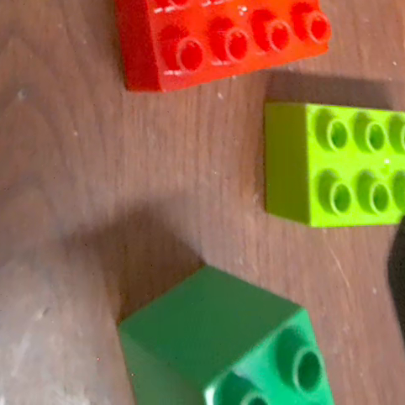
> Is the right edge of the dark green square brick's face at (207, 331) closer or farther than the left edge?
Closer
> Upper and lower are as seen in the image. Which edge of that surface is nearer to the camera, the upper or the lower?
Lower
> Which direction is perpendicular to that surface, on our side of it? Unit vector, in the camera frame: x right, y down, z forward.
[-0.28, -0.90, -0.34]
